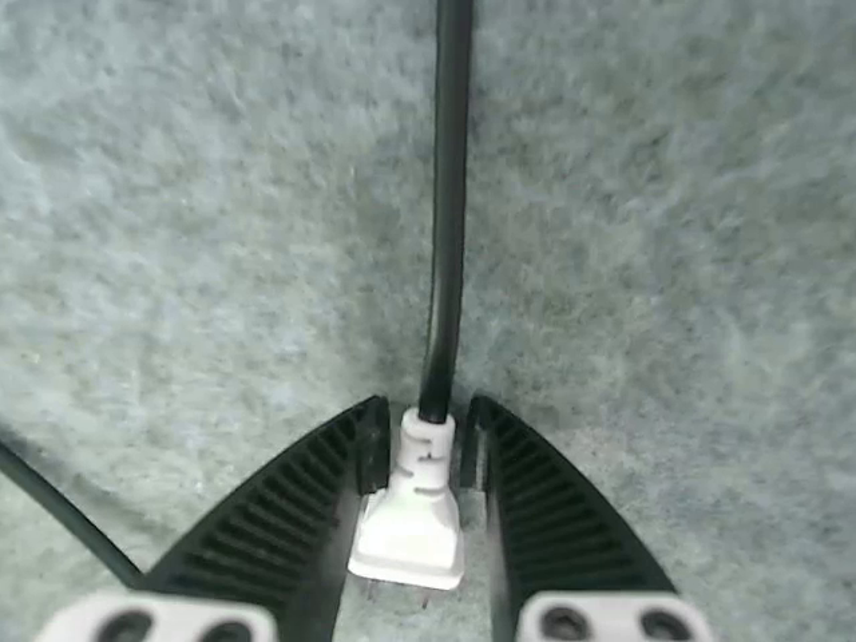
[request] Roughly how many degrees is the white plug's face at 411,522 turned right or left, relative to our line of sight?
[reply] 11 degrees left
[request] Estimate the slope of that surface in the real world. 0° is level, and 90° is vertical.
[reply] 5 degrees
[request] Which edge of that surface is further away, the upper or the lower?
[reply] The lower edge
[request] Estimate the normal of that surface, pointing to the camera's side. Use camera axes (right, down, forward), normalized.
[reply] (-0.13, 0.32, -0.94)
